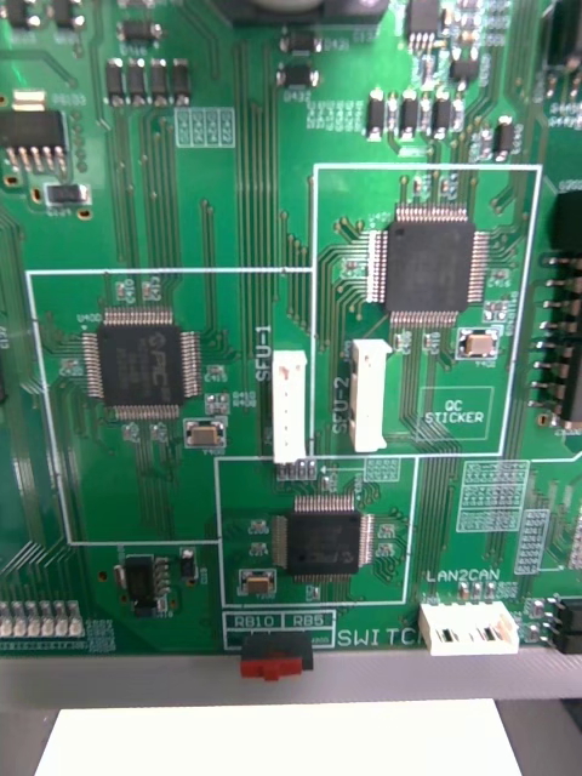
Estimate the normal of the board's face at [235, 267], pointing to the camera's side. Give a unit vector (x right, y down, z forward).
(0.04, 0.30, -0.95)
